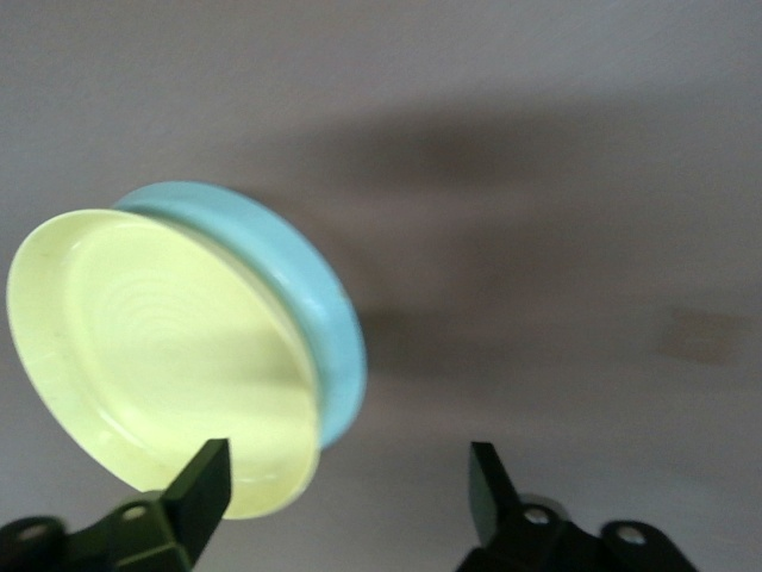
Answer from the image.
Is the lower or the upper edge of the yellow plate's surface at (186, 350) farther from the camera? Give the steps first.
Normal (right, down, forward): (-0.30, 0.36, -0.88)
Result: lower
